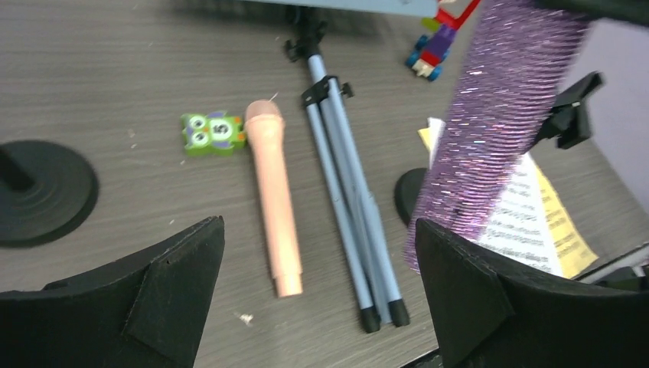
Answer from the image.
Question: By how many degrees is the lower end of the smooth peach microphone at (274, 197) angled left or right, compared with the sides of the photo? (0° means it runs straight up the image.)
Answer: Right by 8 degrees

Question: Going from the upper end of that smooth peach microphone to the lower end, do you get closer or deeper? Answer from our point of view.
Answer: Closer

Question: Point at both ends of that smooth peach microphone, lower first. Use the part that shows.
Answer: (287, 296) and (261, 99)

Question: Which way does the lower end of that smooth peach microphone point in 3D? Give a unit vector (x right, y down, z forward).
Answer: x=0.17, y=0.93, z=-0.32

